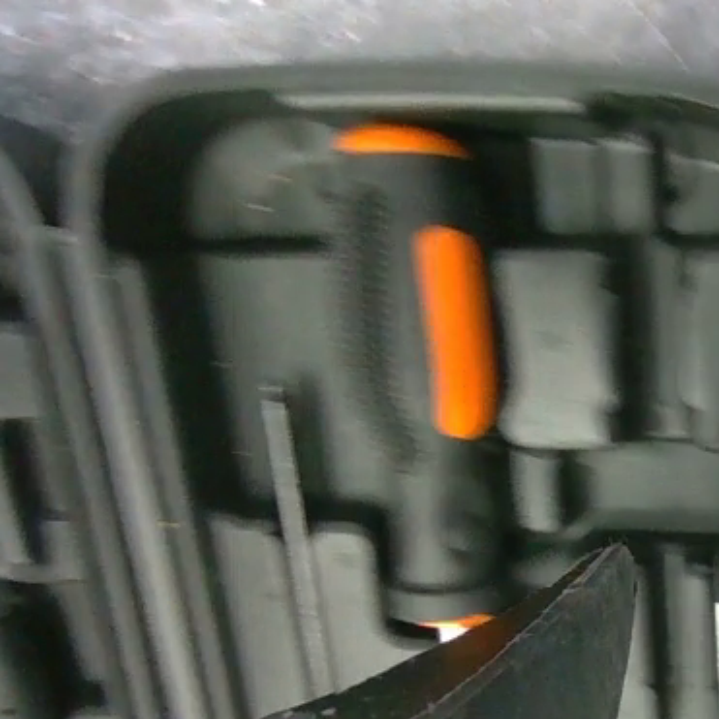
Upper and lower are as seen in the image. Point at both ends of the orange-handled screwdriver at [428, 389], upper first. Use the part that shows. [400, 126] and [455, 635]
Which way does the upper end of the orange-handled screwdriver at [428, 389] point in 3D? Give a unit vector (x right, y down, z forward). [-0.09, -0.99, -0.13]
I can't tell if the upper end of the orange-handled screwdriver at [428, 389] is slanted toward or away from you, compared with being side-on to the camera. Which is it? Toward
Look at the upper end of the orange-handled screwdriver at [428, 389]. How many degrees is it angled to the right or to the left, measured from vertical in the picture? Left by 6°
